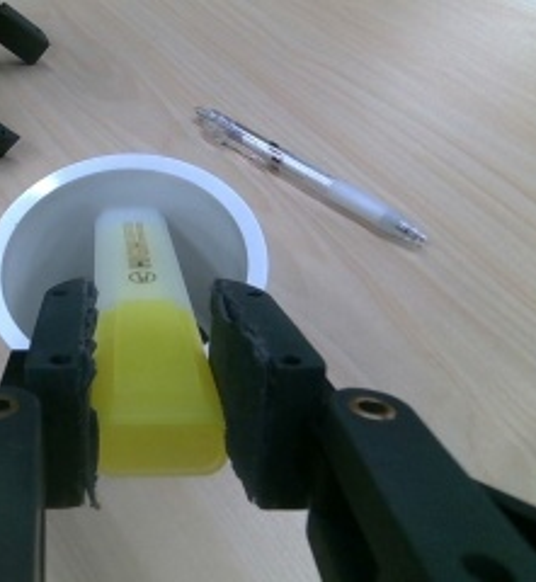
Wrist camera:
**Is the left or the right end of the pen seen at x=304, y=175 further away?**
left

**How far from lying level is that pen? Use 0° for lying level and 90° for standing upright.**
0°

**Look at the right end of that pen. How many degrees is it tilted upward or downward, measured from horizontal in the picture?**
down by 29°

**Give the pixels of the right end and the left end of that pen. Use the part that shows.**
x=425, y=241 and x=194, y=114

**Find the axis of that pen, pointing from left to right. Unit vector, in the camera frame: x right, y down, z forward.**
(0.79, 0.57, -0.24)

